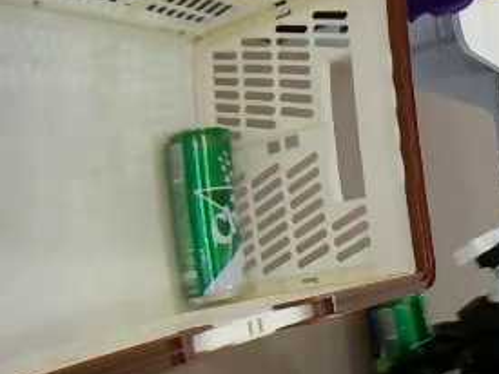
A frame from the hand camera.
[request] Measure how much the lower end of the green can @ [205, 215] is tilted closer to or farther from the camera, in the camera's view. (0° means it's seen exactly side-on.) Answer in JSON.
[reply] {"direction": "closer", "degrees": 6}
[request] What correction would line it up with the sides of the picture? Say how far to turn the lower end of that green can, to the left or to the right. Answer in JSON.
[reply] {"turn": "left", "degrees": 7}
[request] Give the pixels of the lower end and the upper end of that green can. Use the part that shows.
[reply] [217, 300] and [196, 129]
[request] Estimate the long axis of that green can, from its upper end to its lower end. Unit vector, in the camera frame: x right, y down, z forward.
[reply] x=0.14, y=0.98, z=-0.13
